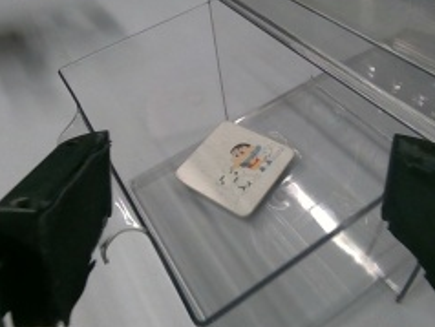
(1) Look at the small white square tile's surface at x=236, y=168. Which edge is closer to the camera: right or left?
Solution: The right edge.
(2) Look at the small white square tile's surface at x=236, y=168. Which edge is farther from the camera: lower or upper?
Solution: The upper edge.
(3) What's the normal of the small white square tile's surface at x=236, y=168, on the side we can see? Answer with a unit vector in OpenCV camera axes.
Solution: [-0.26, -0.56, -0.79]
